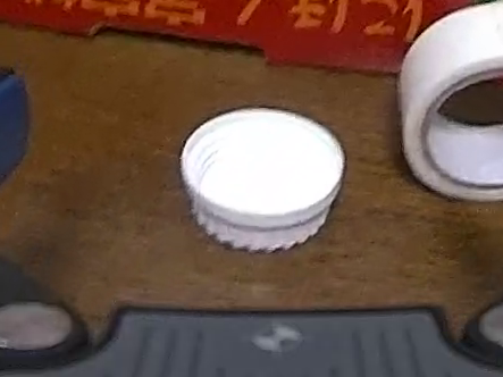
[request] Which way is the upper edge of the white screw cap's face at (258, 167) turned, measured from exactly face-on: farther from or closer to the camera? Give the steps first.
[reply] Normal (right, down, forward): [0.03, -0.71, -0.70]
Result: Farther from the camera
